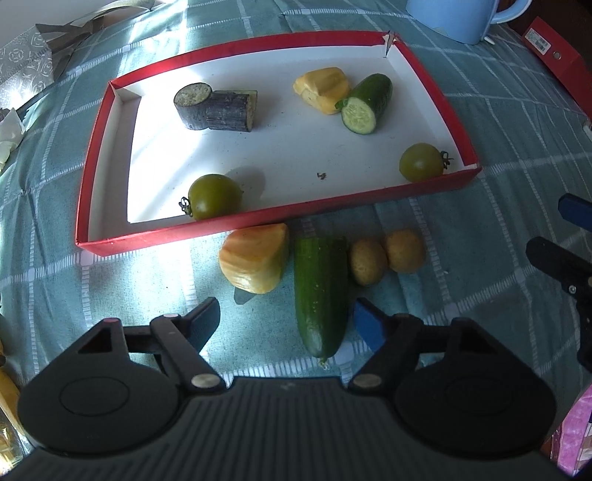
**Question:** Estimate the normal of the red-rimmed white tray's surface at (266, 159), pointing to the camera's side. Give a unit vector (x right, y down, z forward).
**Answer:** (0.03, -0.29, -0.96)

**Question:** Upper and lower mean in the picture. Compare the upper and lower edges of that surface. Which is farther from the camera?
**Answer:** upper

